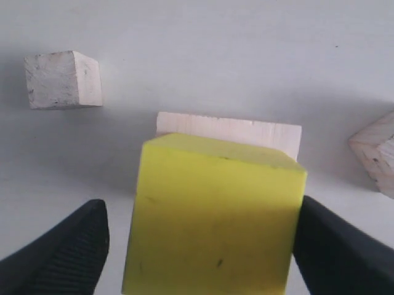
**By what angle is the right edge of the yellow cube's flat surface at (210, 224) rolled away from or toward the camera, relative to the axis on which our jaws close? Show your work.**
Normal (right, down, forward): (-0.11, 0.09, -0.99)
Line between the fingertips: (1.00, 0.02, 0.02)
Result: Toward by 8 degrees.

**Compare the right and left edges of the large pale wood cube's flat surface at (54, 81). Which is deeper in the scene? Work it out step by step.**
Normal (right, down, forward): (-0.13, 0.12, -0.98)
Result: Left.

